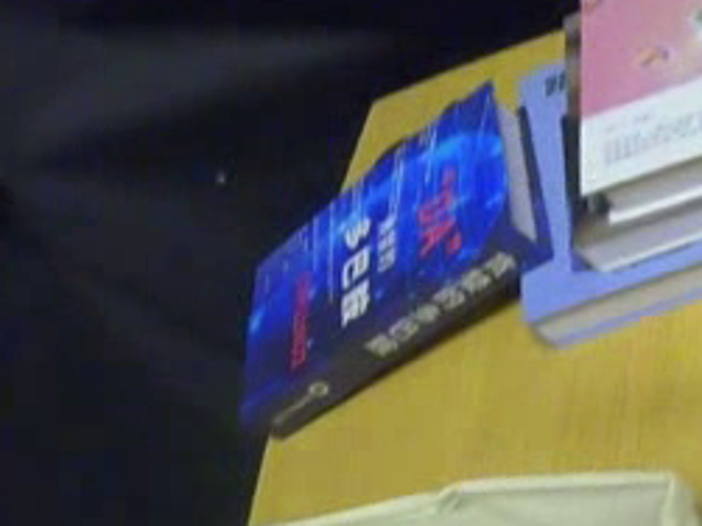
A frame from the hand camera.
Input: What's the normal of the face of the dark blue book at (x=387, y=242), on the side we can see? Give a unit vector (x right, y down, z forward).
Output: [-0.78, -0.44, -0.44]
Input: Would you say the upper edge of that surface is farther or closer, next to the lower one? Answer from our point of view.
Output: farther
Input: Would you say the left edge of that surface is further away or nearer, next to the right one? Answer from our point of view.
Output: further away
